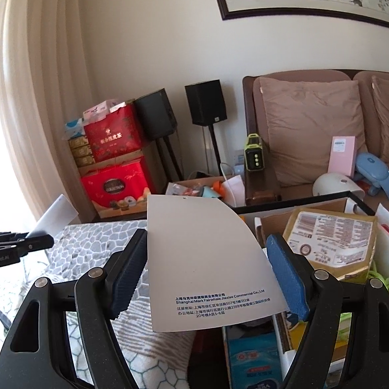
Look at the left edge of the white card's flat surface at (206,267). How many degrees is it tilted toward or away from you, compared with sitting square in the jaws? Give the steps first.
Normal (right, down, forward): [0.08, -0.78, -0.63]
Line between the fingertips: [1.00, 0.01, -0.06]
Result: toward me by 7°

